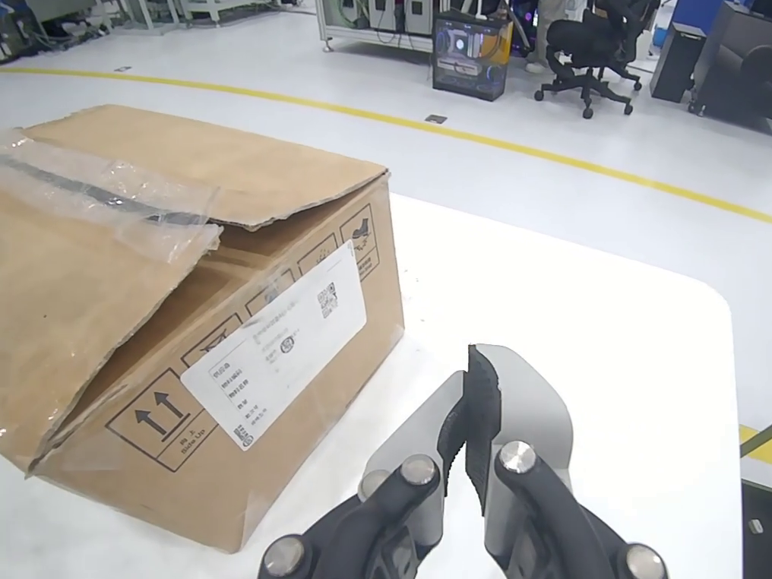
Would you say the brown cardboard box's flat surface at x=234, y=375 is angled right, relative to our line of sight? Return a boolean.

true

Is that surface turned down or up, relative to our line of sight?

down

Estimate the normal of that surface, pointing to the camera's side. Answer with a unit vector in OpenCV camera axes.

x=0.83, y=0.29, z=-0.48

